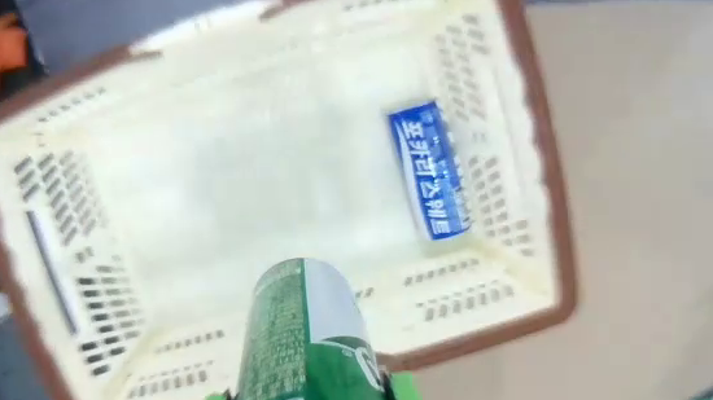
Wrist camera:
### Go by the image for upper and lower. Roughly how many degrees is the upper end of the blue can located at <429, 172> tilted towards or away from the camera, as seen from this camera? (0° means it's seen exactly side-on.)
6° towards

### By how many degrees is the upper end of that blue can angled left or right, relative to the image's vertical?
18° left

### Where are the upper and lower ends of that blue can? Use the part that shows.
<407, 106> and <449, 239>

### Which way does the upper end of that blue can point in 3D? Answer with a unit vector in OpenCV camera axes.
[-0.32, -0.94, -0.12]

